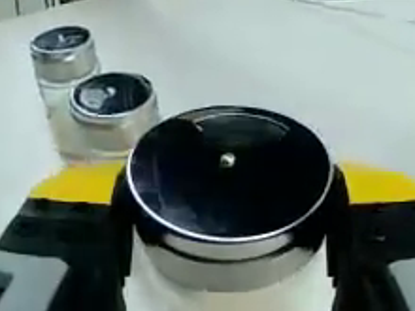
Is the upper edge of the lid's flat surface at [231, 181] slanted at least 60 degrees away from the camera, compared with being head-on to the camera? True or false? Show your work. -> Normal (right, down, forward): (-0.09, -0.71, -0.70)
Result: false
